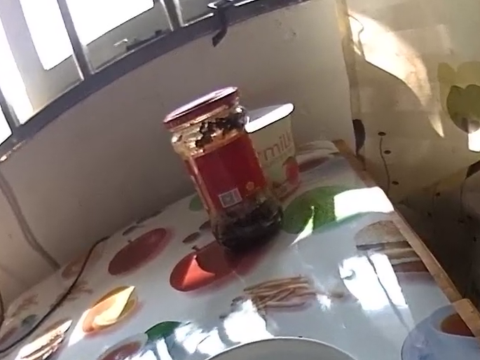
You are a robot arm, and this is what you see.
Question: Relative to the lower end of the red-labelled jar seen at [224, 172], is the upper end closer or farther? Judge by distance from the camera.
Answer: closer

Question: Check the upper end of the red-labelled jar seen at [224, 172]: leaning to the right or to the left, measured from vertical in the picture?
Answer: left

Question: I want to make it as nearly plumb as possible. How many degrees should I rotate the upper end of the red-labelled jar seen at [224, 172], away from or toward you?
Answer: turn it 1° toward me

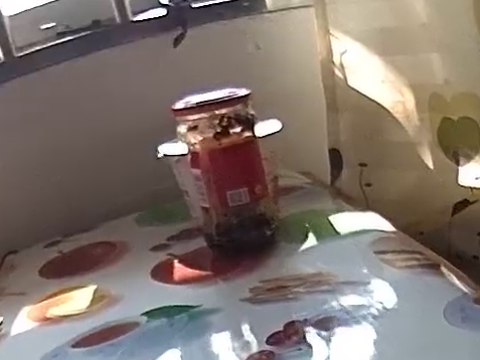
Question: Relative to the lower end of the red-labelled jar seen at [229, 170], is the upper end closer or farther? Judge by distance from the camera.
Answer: closer

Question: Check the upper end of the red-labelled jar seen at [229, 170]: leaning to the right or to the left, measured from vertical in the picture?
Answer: left

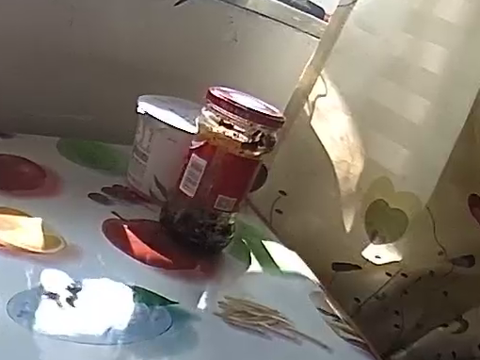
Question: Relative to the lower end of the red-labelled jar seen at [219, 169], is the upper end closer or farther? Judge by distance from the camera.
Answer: closer

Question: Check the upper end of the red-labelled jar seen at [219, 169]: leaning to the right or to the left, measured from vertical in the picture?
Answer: right

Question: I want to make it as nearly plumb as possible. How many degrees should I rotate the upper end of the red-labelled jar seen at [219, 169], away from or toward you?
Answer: turn it 1° toward me

